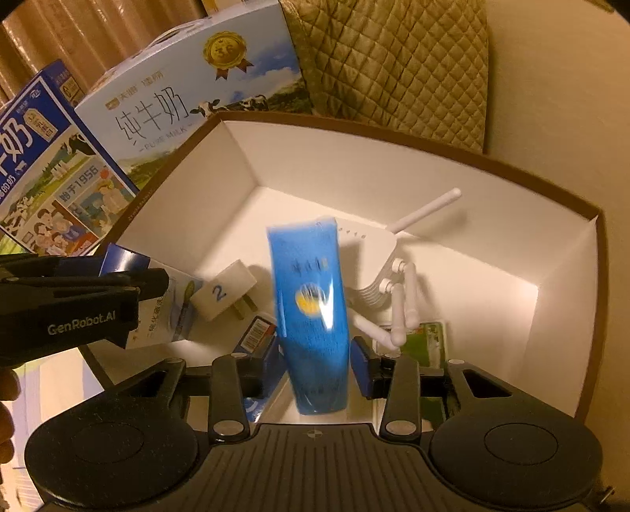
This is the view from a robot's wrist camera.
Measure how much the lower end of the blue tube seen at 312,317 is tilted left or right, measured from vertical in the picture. 7 deg right.
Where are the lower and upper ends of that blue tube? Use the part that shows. 324,413 and 300,222
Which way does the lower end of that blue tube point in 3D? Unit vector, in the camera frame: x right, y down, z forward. [0.13, 0.96, -0.26]
